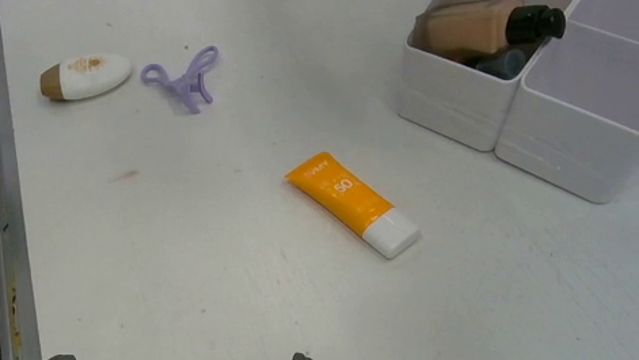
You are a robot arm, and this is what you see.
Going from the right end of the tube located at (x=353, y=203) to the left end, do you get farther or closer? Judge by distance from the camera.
Farther.
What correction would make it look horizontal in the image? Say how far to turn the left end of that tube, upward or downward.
Turn it 39 degrees down.
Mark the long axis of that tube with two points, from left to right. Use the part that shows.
(x=298, y=159) and (x=409, y=249)
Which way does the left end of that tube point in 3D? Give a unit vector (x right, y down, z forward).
(-0.66, -0.53, 0.54)
